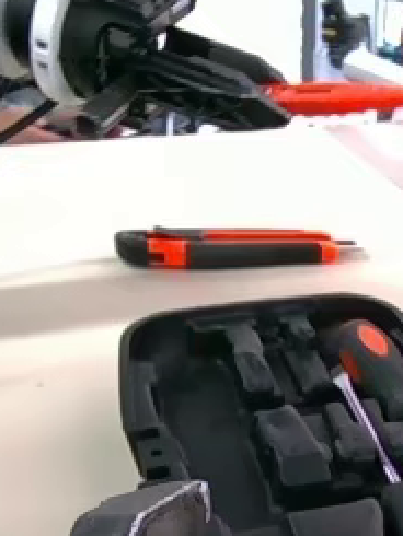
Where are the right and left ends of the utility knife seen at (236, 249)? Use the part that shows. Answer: (353, 247) and (115, 251)
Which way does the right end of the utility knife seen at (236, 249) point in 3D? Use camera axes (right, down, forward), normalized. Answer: [0.99, -0.04, 0.13]
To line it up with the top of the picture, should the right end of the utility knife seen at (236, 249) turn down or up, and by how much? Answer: Turn it down by 1°
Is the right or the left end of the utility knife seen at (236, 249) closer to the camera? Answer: The left end
